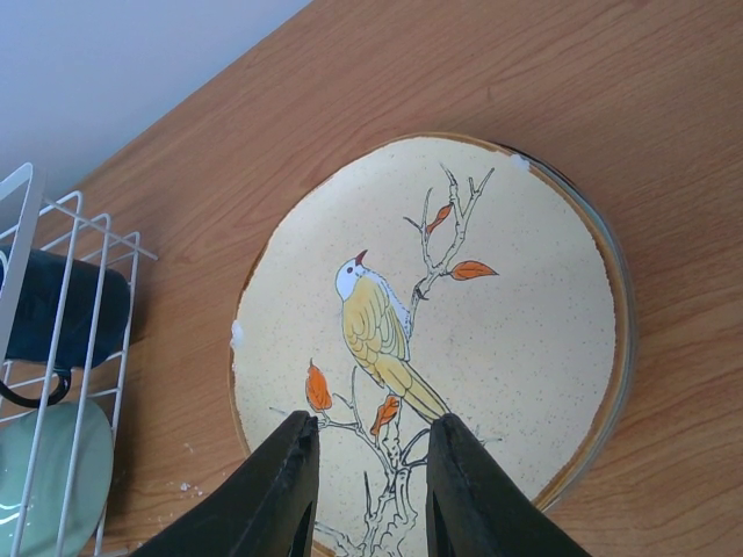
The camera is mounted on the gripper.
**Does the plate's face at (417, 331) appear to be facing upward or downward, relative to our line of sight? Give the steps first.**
Normal (right, down, forward): x=-0.55, y=-0.29, z=-0.78
Result: Upward.

